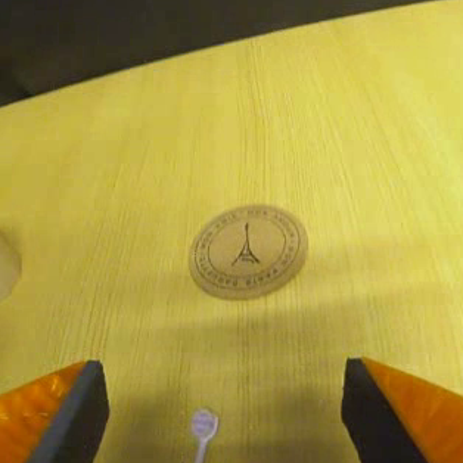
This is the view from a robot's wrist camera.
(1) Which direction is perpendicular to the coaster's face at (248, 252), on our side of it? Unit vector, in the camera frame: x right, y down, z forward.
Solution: x=-0.30, y=-0.60, z=-0.74
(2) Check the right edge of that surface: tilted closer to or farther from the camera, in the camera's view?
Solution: closer to the camera
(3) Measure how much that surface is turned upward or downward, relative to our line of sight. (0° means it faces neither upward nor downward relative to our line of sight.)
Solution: upward by 36 degrees
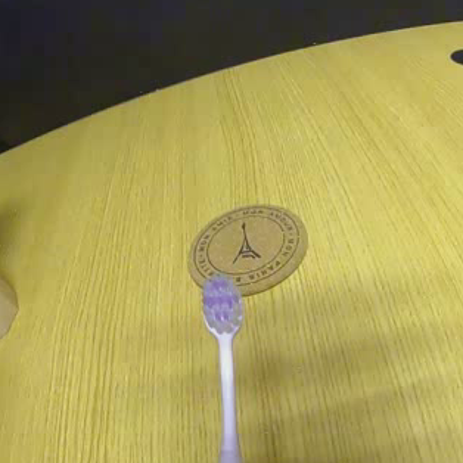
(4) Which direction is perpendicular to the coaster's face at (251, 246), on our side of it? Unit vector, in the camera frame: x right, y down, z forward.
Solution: x=-0.34, y=-0.67, z=-0.66
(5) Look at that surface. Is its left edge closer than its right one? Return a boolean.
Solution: false
